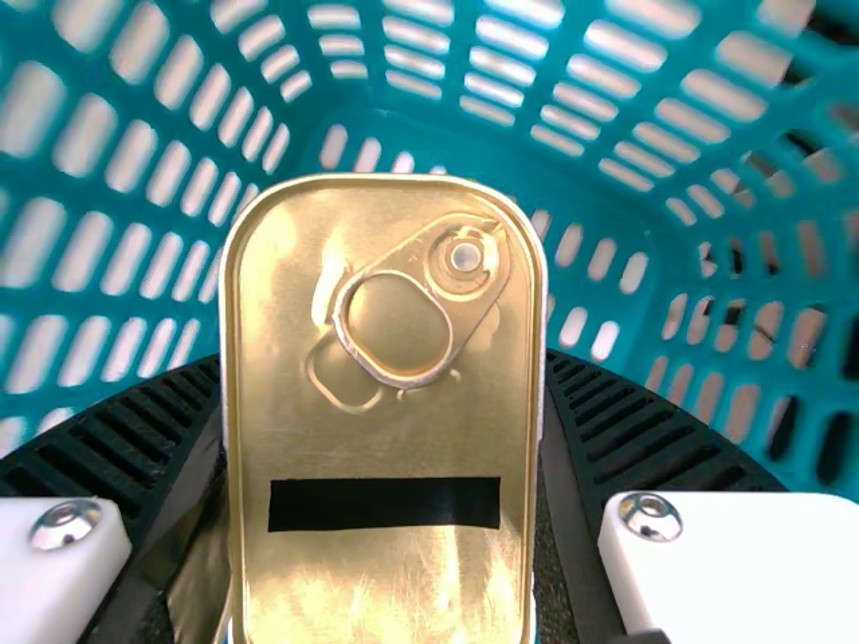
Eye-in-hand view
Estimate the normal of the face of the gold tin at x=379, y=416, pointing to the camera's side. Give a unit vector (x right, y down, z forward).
[0.06, 0.06, -1.00]
